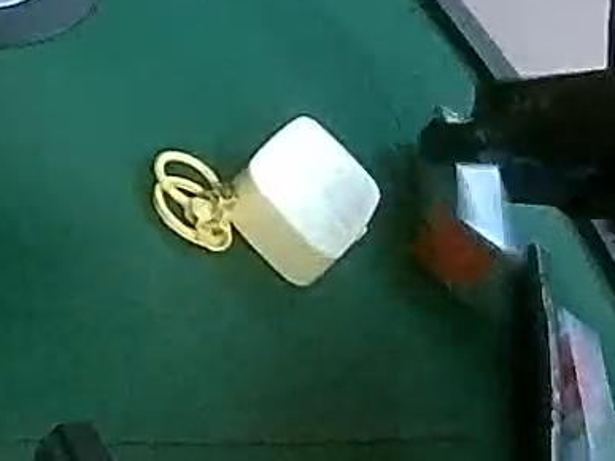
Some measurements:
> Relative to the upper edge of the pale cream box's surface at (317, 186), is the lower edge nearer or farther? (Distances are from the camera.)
Nearer.
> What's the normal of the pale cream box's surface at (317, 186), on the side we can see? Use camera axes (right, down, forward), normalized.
[0.54, -0.61, -0.58]
